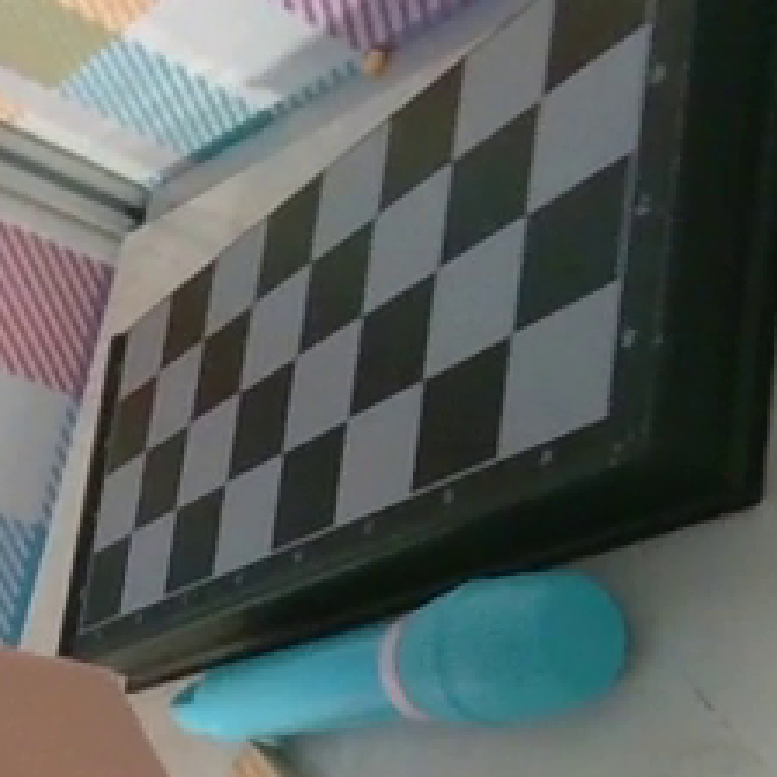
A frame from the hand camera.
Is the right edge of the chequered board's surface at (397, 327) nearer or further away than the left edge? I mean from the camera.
Nearer
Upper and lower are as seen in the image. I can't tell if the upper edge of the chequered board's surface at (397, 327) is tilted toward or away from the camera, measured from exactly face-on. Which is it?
Away
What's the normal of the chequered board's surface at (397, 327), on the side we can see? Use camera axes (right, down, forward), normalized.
(-0.78, -0.35, -0.52)
